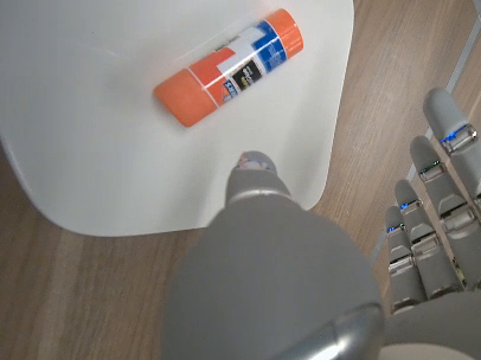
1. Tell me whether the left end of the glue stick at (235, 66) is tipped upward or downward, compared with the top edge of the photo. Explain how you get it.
Ends: left (171, 112); right (295, 23)
Result: downward
